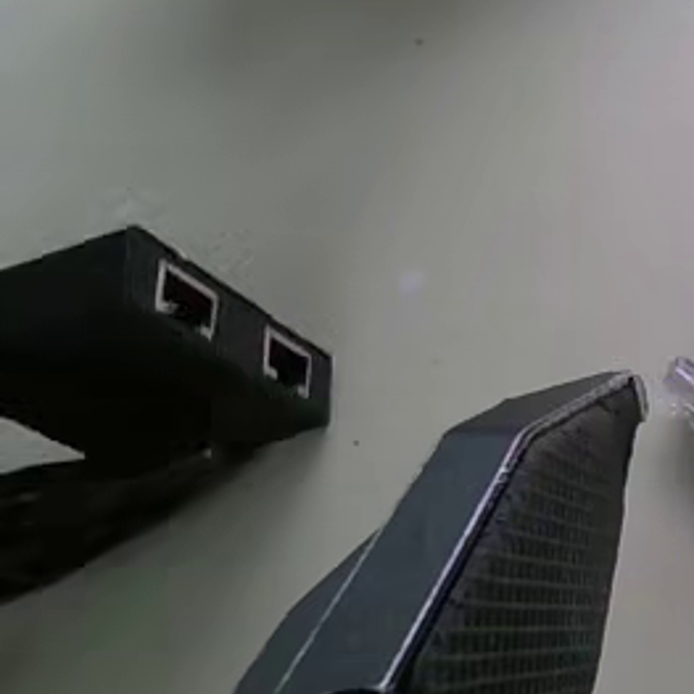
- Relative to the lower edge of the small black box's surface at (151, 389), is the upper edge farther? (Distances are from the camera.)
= No
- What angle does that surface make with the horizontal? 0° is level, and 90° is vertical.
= 88 degrees
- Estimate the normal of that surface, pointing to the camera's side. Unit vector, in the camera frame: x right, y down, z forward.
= [0.02, 0.78, -0.63]
